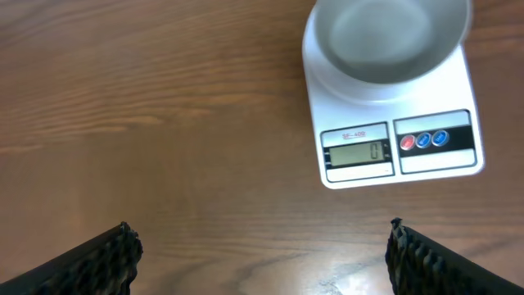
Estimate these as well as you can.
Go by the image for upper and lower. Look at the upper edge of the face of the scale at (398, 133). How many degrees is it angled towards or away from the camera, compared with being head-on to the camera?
Away from the camera by 2 deg
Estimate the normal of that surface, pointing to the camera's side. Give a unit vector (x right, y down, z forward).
[-0.25, 0.01, -0.97]
